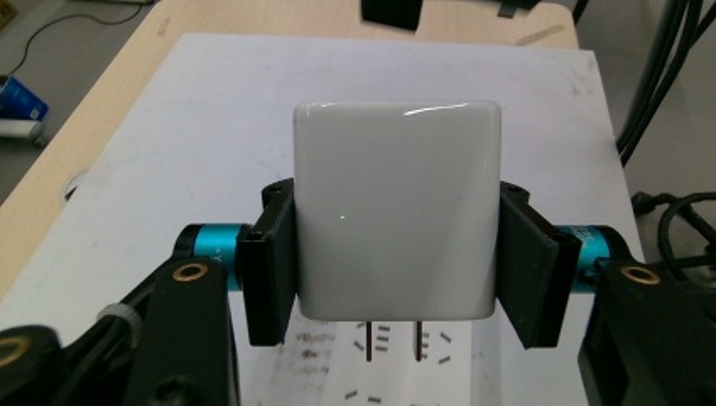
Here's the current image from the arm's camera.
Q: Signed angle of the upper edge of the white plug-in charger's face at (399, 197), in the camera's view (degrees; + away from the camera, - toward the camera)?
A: -6
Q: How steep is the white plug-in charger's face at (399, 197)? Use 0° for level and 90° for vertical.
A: 39°.
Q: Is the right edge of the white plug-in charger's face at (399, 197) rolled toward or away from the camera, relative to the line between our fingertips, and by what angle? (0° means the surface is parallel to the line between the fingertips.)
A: Away by 1°.
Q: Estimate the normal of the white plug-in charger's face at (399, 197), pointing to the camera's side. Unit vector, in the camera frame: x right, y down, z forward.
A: x=0.02, y=0.11, z=-0.99
